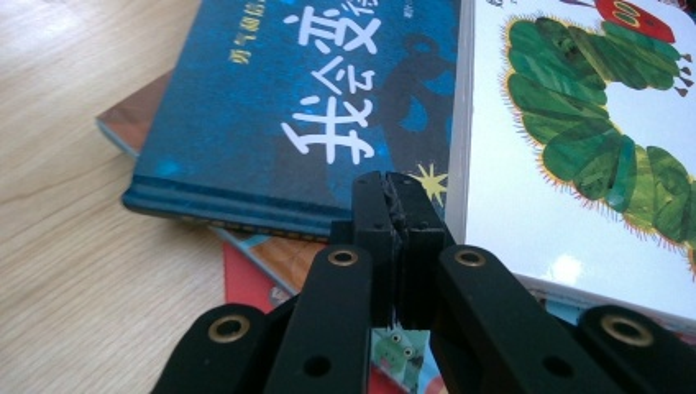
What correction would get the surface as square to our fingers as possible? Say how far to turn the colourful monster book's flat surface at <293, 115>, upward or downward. turn it down by 43 degrees
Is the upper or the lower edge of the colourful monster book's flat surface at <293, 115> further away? upper
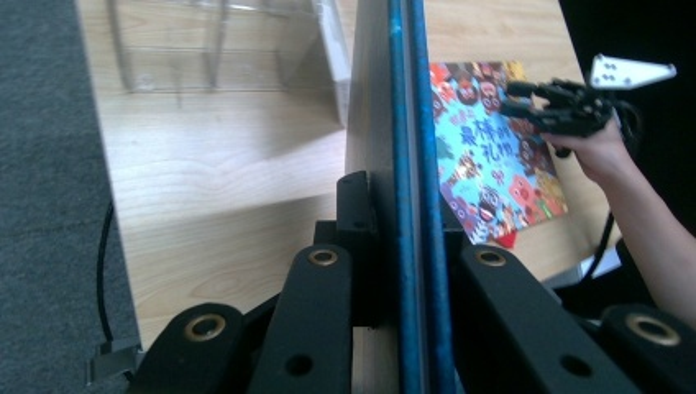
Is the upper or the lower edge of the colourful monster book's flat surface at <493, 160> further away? upper
